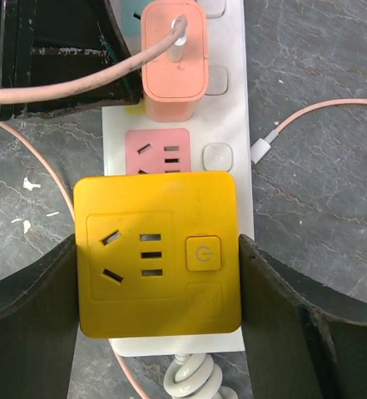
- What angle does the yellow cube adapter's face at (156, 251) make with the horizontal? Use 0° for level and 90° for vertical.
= 1 degree
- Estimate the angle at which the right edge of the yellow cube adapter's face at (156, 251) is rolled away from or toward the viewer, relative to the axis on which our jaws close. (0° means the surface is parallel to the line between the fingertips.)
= 2 degrees away
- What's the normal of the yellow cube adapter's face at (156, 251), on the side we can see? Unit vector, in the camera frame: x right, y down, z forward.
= [0.08, -0.04, -1.00]
